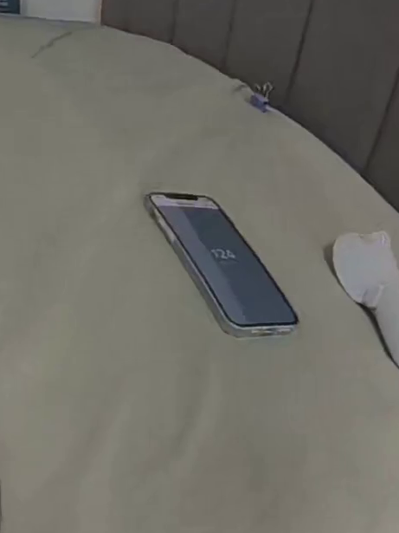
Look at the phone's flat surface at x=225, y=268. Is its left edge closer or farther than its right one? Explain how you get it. Normal (right, down, forward): (0.40, -0.75, -0.53)
Result: Closer.
